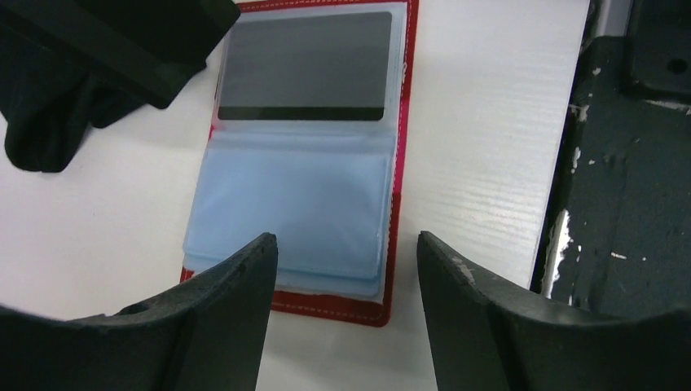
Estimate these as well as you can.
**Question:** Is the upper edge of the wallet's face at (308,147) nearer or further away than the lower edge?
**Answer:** further away

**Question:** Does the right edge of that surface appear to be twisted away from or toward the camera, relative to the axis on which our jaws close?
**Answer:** toward

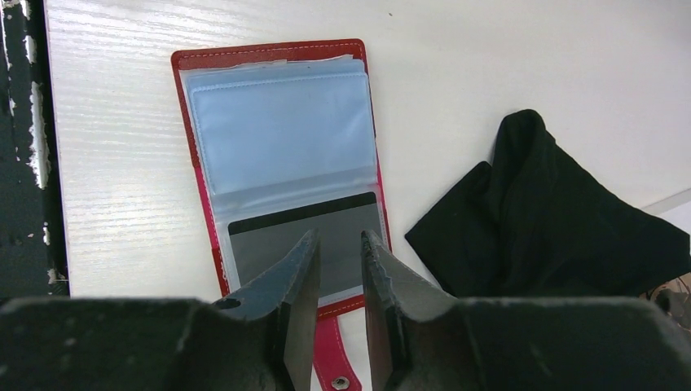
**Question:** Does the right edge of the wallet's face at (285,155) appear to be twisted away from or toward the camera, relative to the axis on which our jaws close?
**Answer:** away

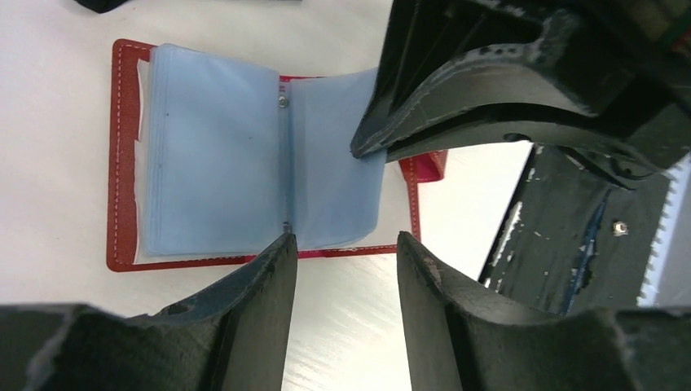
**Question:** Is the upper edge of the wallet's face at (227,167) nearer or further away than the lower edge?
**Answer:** further away

